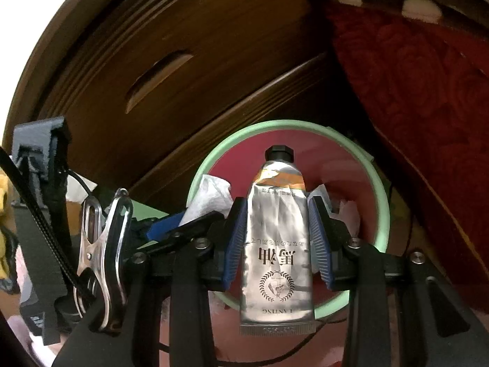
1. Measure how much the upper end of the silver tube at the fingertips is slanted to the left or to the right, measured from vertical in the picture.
To the right by 1 degree.
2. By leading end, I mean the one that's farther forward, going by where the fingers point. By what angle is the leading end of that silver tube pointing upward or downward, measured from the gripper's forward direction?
Upward by 38 degrees.
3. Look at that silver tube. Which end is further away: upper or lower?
The upper end.
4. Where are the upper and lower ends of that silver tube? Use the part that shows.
(278, 160) and (274, 333)
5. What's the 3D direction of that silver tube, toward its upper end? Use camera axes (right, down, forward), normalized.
x=0.11, y=-0.88, z=0.46
